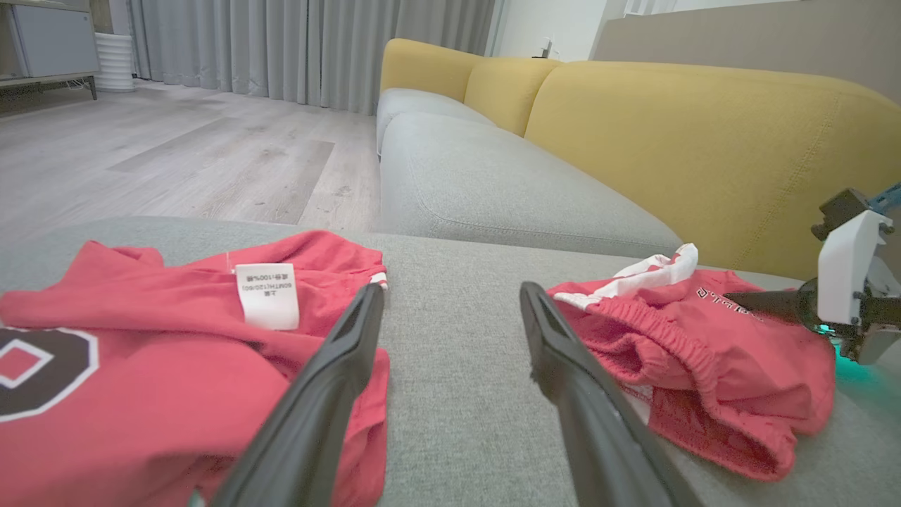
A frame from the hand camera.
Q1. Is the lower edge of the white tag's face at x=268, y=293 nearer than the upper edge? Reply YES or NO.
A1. YES

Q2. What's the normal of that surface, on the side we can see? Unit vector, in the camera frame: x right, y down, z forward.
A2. (0.53, -0.35, -0.77)

